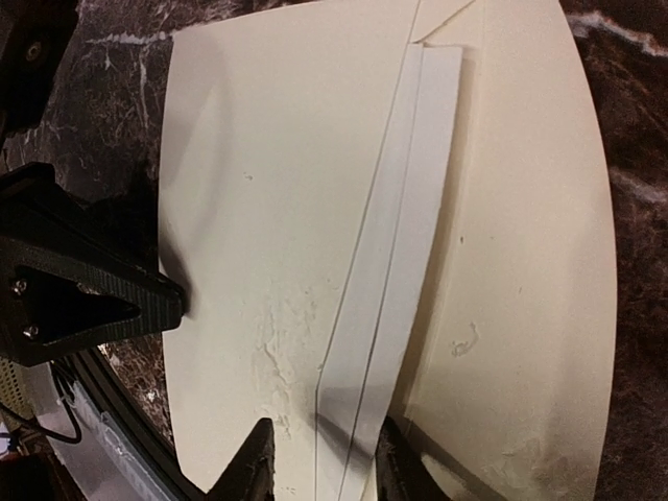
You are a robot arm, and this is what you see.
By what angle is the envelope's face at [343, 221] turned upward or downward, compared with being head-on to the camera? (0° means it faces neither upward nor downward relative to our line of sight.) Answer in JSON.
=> {"direction": "down", "degrees": 5}
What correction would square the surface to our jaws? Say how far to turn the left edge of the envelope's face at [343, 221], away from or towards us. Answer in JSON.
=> {"turn": "towards", "degrees": 30}
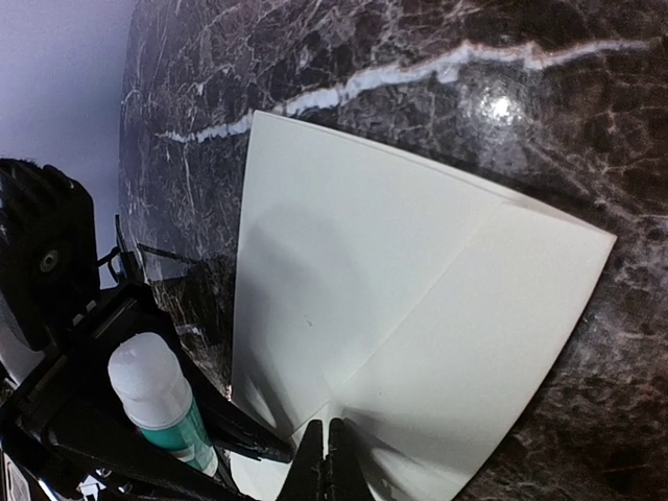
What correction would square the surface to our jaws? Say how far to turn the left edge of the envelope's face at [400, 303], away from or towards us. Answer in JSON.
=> {"turn": "towards", "degrees": 51}
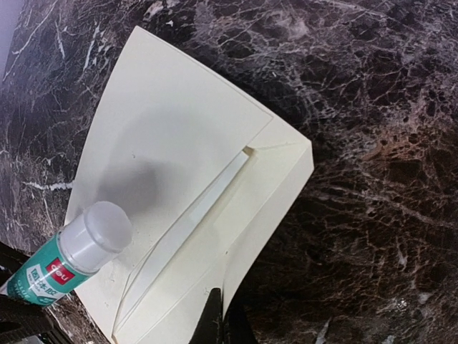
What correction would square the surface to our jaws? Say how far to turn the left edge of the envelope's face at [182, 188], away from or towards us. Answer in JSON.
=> {"turn": "towards", "degrees": 29}
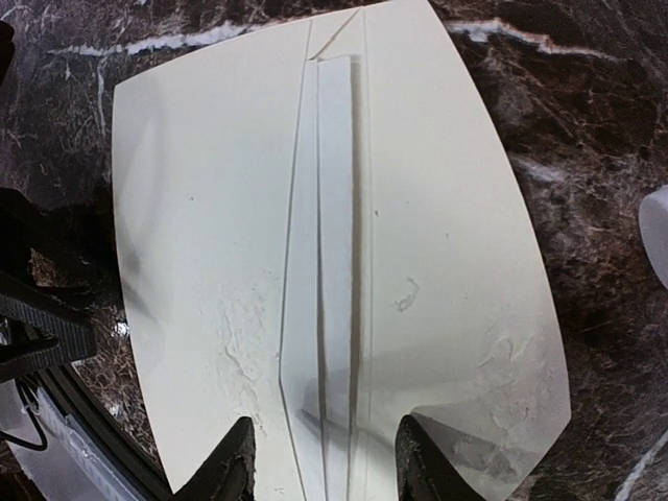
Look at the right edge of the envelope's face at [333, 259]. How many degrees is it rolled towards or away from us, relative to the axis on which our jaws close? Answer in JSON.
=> {"direction": "towards", "degrees": 23}
